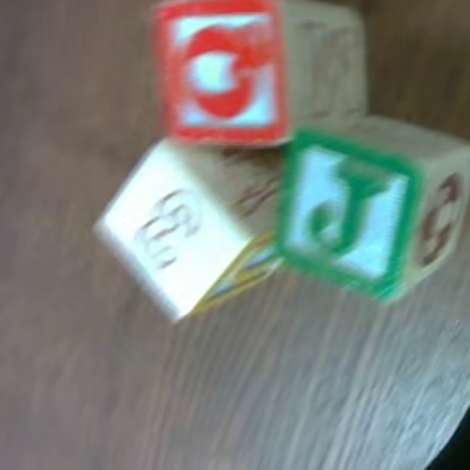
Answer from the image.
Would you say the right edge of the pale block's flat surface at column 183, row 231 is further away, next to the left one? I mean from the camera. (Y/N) N
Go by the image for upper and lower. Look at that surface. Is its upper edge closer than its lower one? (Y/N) Y
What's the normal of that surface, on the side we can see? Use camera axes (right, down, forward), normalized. [-0.66, 0.24, -0.72]
